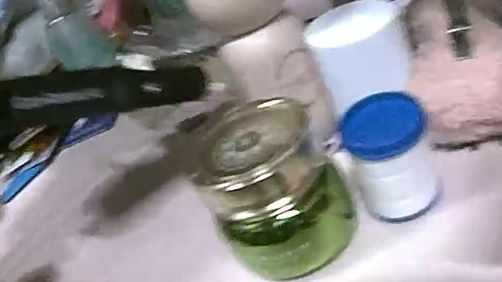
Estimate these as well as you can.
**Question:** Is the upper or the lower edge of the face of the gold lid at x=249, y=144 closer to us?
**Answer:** The lower edge.

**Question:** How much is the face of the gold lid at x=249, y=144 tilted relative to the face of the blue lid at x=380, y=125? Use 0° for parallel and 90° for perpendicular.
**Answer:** 2°.

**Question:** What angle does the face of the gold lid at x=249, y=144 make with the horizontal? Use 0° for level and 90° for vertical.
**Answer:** 2°.

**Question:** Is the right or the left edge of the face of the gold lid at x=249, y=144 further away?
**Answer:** The left edge.

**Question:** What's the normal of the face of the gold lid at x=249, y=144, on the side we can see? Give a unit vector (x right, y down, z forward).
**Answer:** [-0.44, -0.72, -0.54]

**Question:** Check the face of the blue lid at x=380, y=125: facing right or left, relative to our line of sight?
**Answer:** Left.

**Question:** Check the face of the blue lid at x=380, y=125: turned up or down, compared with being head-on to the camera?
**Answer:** Up.

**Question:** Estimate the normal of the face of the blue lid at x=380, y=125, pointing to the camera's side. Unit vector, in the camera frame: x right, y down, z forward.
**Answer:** [-0.44, -0.70, -0.57]

